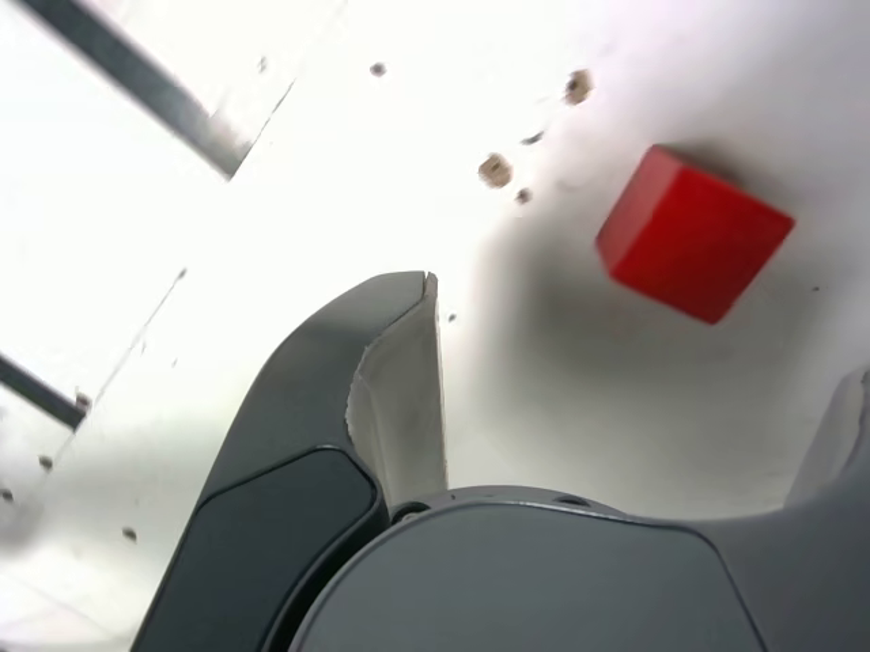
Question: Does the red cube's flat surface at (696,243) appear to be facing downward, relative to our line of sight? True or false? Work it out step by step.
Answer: Normal (right, down, forward): [-0.16, 0.45, -0.88]
Result: true

